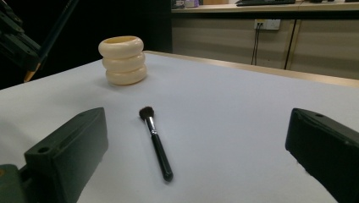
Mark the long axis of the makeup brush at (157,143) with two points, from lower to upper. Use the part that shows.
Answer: (170,181) and (144,107)
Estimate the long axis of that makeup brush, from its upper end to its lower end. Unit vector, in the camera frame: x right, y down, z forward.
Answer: (0.33, 0.46, -0.82)
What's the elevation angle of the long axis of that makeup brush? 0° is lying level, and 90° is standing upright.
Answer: 1 degree
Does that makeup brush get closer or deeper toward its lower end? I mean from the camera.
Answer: closer
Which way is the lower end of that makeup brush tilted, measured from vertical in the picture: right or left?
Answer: right
